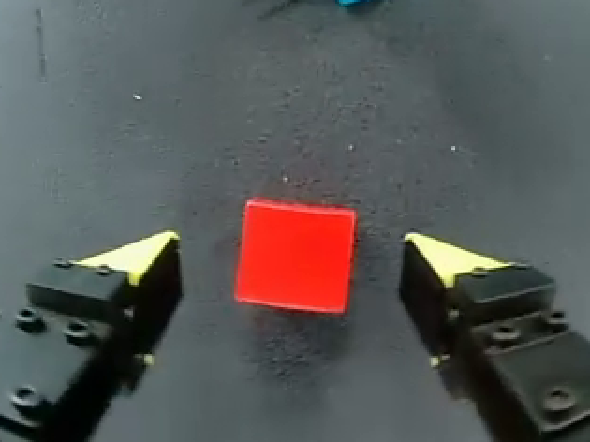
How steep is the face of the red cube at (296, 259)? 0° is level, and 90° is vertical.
1°
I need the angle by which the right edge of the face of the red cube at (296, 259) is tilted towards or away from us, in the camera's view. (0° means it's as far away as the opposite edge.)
4° towards us
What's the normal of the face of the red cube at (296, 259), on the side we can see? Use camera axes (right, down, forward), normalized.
[-0.07, 0.01, -1.00]
